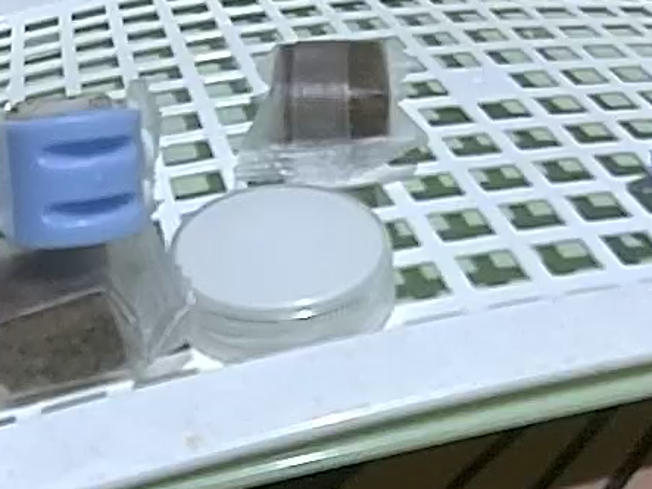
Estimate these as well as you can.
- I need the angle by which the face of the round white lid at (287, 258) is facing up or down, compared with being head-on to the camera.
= 53° up.
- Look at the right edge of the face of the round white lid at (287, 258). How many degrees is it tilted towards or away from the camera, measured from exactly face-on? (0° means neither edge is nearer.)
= 3° towards the camera.
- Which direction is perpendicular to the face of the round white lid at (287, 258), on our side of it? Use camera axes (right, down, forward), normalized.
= [0.00, -0.80, -0.60]
